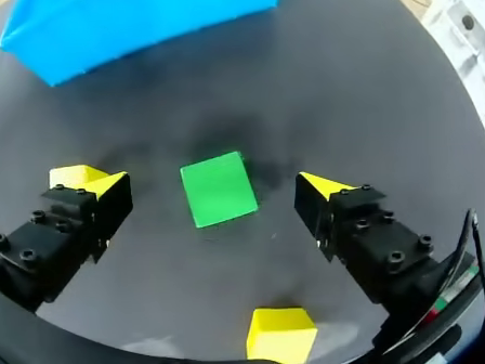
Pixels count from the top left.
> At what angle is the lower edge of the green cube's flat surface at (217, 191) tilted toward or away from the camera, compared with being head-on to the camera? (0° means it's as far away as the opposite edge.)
Toward the camera by 5°.
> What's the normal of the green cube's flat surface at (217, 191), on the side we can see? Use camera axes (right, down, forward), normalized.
x=0.02, y=-0.12, z=-0.99
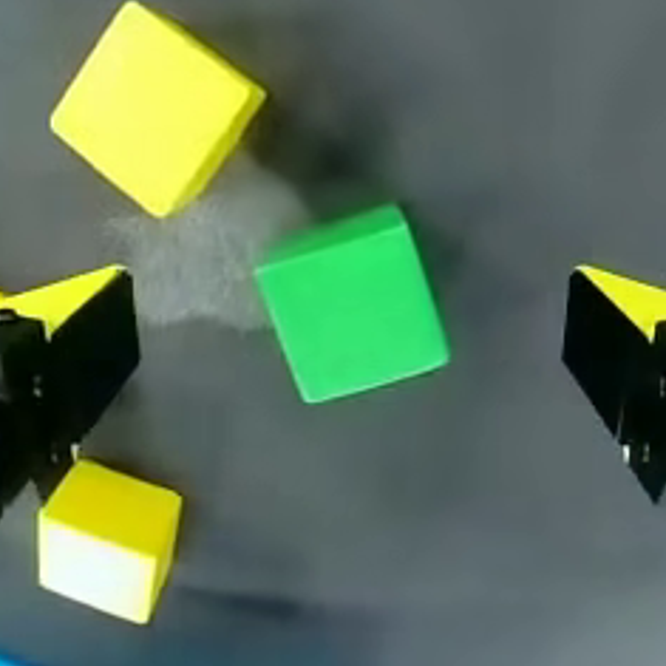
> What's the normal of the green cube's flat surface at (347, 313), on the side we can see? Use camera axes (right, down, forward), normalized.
x=-0.05, y=0.36, z=-0.93
